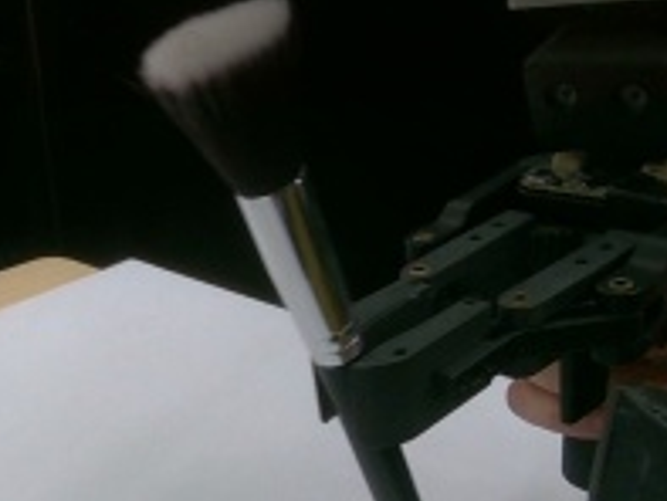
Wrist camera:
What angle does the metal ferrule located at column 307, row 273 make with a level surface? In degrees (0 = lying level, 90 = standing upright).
60 degrees

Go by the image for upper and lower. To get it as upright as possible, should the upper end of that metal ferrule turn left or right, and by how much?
turn it 25 degrees right

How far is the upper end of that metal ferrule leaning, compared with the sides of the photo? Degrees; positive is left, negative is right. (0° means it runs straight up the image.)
22

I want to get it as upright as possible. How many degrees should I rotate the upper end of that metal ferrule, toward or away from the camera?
turn it 19 degrees away from the camera

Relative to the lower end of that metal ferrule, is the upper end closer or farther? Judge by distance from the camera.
closer

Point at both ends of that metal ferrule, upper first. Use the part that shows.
column 270, row 183 and column 342, row 363

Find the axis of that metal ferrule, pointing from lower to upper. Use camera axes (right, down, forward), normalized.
(-0.30, -0.79, -0.54)

